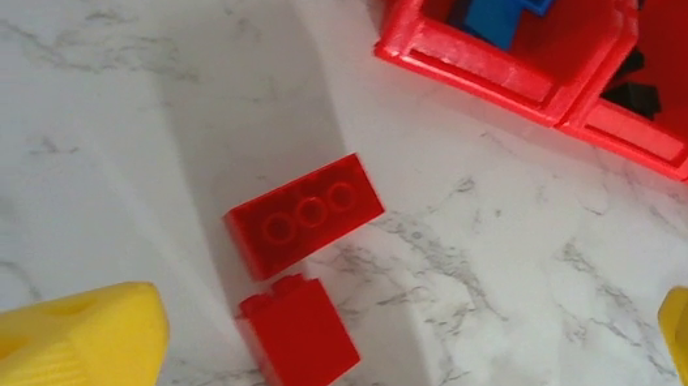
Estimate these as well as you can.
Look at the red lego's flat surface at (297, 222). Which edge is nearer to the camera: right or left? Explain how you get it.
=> Normal (right, down, forward): x=0.39, y=-0.18, z=-0.90
Result: The left edge.
